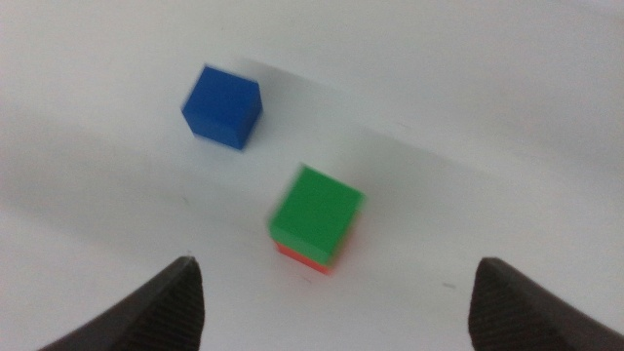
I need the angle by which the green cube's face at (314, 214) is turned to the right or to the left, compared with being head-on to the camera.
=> 0 degrees
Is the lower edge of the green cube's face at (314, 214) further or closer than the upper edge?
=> Closer
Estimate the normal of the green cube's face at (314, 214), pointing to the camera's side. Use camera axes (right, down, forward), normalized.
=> x=0.00, y=-0.26, z=-0.96
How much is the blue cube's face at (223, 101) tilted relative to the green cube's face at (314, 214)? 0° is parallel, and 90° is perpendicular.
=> 7 degrees
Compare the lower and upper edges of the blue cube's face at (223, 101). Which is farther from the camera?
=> Upper
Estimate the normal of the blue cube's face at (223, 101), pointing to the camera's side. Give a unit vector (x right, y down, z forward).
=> x=0.08, y=-0.34, z=-0.94
